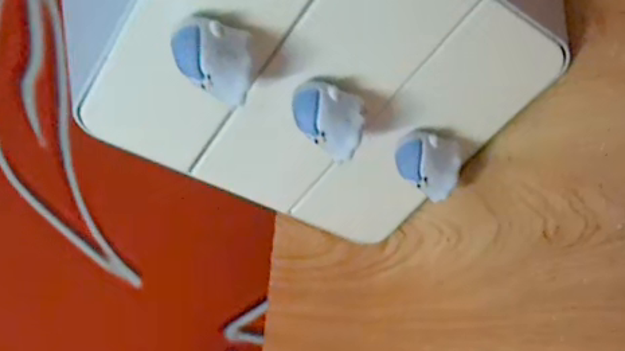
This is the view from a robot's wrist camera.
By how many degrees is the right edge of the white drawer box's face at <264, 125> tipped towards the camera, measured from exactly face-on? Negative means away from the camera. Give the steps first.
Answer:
Normal (right, down, forward): x=0.04, y=0.83, z=-0.55
Result: -3
